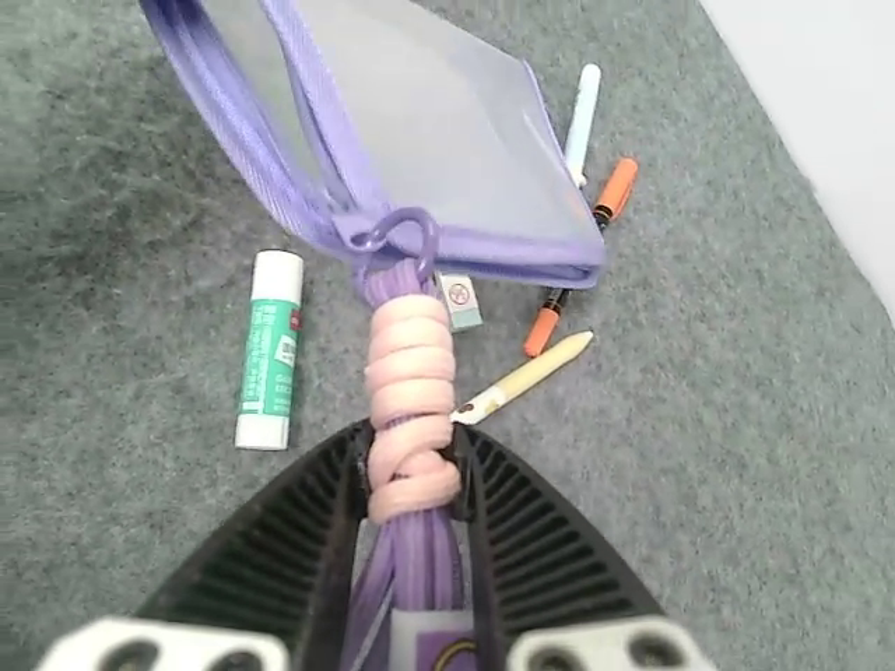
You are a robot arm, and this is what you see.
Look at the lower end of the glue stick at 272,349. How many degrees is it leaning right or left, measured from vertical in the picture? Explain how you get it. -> Ends: lower 261,449; upper 283,251
Result: left by 6 deg
